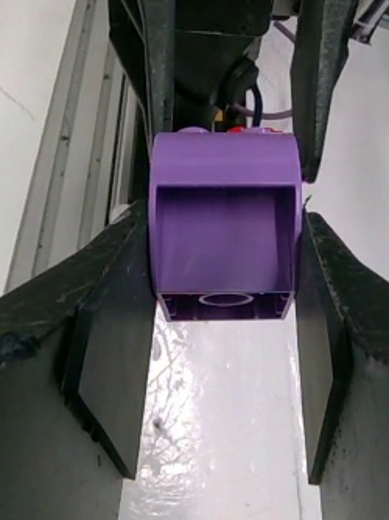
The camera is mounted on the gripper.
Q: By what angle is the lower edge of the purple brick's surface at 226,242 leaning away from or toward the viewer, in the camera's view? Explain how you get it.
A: Normal (right, down, forward): (-0.12, -0.06, -0.99)
Result: 5° toward
